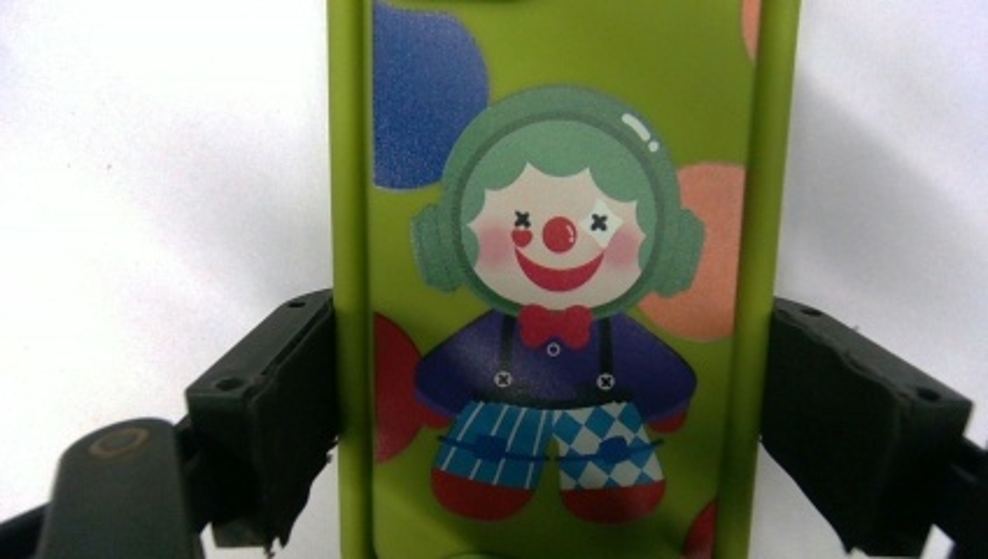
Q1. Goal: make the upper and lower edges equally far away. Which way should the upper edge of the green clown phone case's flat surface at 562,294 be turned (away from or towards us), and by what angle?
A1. turn it away from us by 10 deg

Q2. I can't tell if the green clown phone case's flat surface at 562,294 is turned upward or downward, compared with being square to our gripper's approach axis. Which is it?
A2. up

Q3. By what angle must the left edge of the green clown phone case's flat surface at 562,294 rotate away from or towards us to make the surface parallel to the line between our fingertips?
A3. turn it towards us by 1 deg

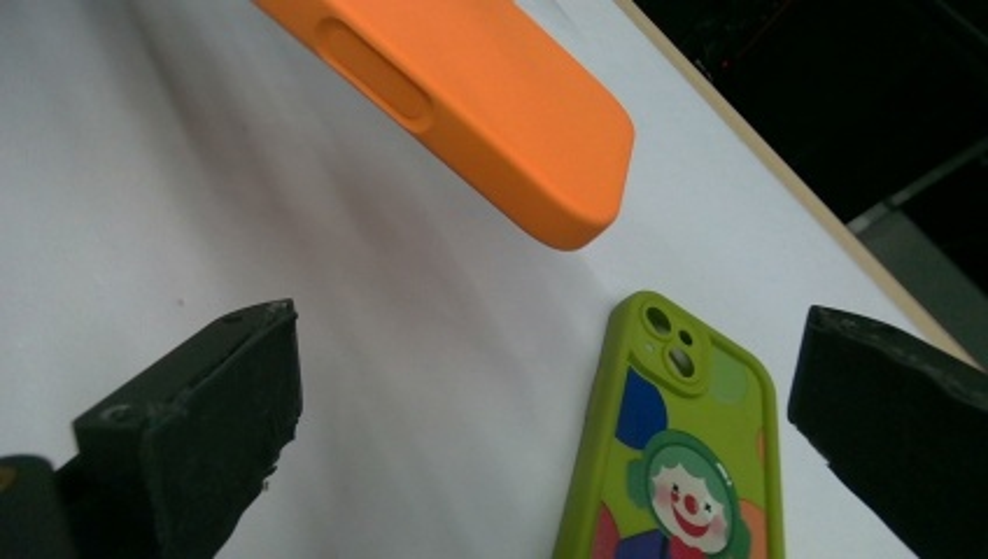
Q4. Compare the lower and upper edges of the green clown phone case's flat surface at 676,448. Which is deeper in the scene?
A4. upper

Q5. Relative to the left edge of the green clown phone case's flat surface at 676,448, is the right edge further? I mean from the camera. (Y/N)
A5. Y

